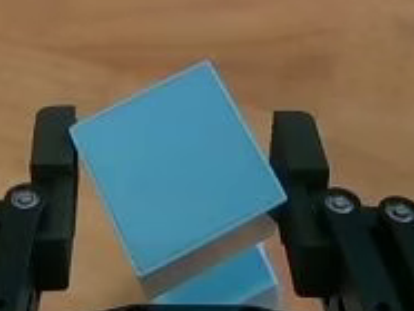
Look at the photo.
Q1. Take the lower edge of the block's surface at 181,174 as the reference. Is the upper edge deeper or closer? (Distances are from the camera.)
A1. Deeper.

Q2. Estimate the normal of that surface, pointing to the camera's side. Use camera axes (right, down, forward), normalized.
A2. [0.03, -0.27, -0.96]

